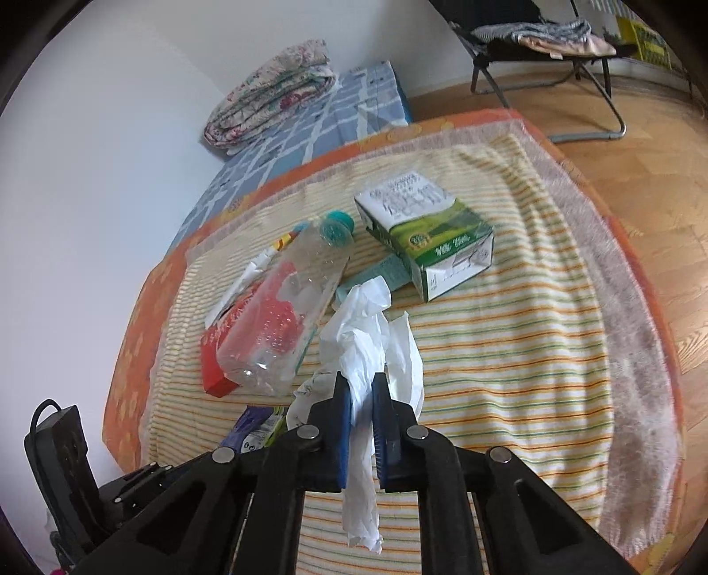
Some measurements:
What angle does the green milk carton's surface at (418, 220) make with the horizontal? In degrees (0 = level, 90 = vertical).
12 degrees
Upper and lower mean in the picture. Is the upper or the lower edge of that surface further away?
Upper
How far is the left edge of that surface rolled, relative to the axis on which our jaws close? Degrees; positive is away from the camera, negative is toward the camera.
15
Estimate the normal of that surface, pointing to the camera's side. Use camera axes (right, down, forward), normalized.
x=-0.26, y=-0.60, z=-0.76
